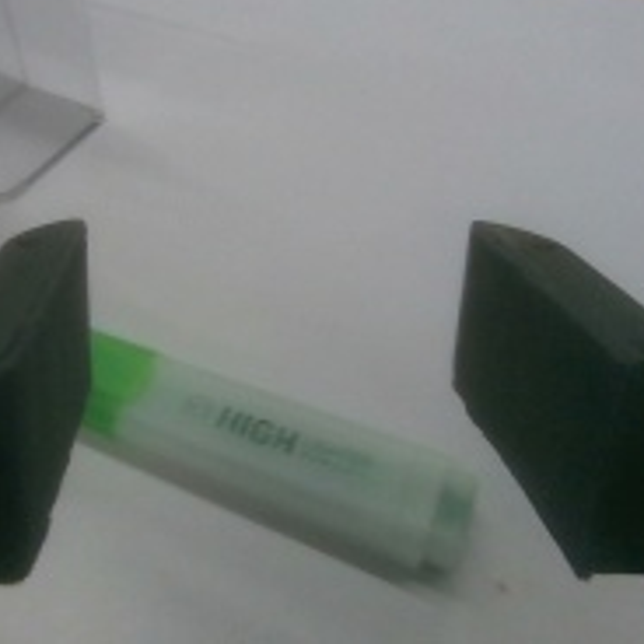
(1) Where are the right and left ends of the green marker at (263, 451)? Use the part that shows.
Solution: (466, 535) and (76, 374)
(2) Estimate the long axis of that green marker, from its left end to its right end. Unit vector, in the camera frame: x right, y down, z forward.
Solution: x=0.93, y=0.31, z=-0.20
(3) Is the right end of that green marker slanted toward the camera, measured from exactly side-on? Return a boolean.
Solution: true
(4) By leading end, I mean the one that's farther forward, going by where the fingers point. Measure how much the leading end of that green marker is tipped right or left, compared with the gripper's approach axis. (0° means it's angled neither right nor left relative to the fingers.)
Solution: left by 63°
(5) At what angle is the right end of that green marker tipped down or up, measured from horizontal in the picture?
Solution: down by 23°
